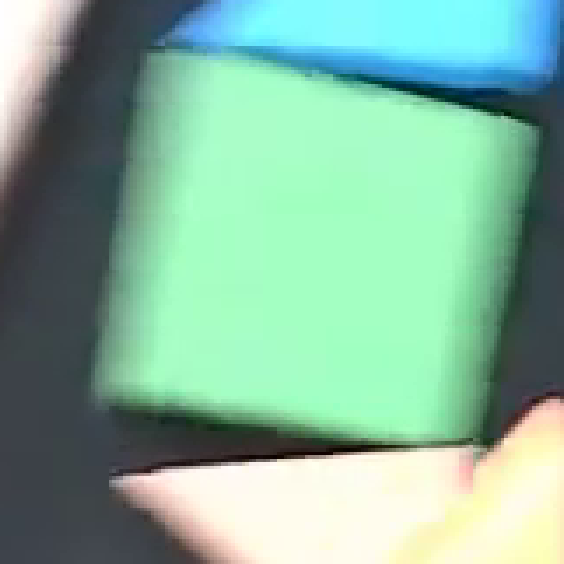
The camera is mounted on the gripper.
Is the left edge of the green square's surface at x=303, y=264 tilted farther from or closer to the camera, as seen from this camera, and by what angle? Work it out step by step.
Normal (right, down, forward): (0.02, -0.19, -0.98)
Result: closer by 2 degrees
